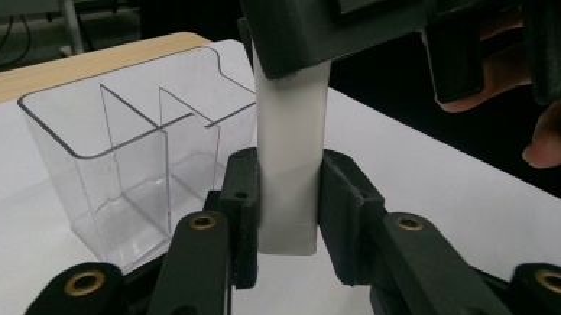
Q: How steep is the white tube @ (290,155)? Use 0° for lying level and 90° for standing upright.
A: 63 degrees
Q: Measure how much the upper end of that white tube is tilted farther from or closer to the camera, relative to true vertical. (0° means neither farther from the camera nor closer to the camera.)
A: farther from the camera by 23 degrees
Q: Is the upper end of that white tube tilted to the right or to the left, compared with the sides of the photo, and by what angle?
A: to the right by 2 degrees
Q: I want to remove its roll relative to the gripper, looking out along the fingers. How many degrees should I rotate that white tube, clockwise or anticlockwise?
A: 0 degrees
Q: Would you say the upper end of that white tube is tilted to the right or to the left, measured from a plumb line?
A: to the left
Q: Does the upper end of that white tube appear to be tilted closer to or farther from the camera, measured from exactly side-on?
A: closer to the camera
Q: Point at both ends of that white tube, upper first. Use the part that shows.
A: (293,53) and (288,255)
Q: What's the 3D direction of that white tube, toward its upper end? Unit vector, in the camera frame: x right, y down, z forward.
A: x=0.02, y=-0.96, z=-0.28
